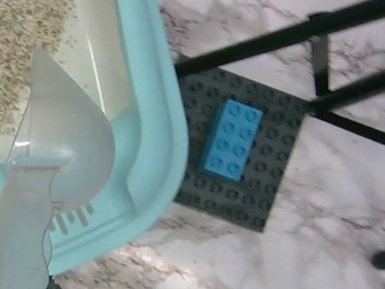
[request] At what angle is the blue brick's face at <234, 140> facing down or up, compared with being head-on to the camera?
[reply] 10° up.
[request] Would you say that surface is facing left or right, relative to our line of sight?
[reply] Right.
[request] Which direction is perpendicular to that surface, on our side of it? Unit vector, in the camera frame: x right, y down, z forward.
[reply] [0.36, -0.16, -0.92]
